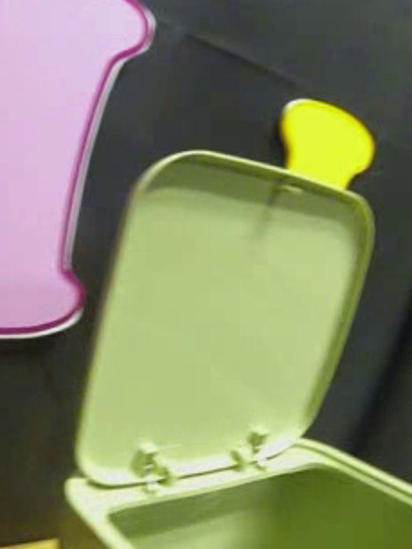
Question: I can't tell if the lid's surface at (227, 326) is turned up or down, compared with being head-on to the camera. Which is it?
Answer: down

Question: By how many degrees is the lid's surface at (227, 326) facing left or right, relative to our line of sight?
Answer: right by 44 degrees

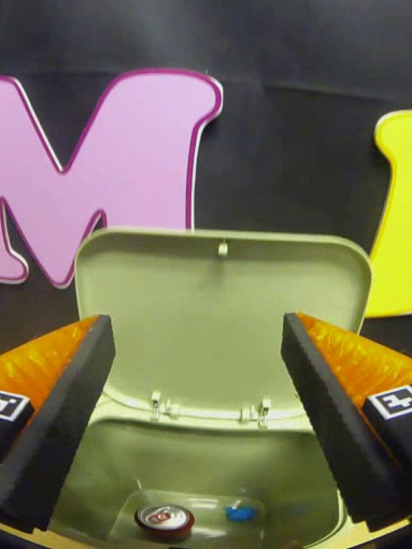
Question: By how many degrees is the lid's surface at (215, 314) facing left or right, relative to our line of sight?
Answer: left by 6 degrees

